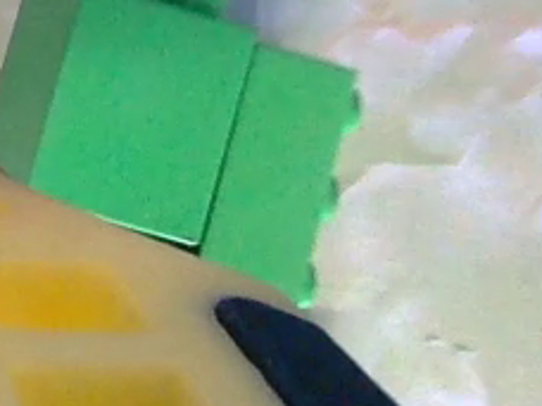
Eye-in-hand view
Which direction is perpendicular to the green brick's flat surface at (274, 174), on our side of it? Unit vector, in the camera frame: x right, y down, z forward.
[0.48, 0.31, -0.82]
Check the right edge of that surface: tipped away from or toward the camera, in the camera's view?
away
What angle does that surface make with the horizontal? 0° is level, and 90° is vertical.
1 degree
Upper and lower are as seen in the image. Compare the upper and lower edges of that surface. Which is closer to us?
upper
